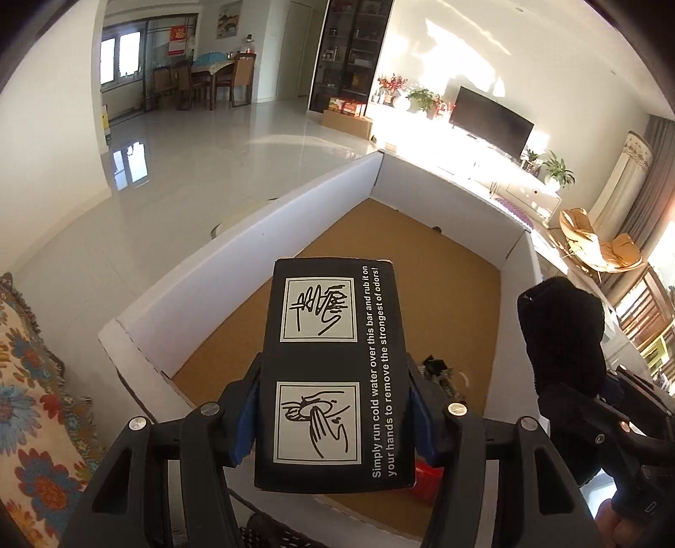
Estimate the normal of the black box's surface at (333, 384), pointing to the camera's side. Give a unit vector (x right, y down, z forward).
[0.00, -0.59, -0.81]
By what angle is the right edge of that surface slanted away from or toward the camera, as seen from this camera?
0 degrees
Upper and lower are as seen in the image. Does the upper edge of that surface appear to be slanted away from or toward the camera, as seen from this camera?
away from the camera
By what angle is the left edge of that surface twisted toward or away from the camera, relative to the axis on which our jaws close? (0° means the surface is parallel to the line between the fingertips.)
2 degrees away from the camera
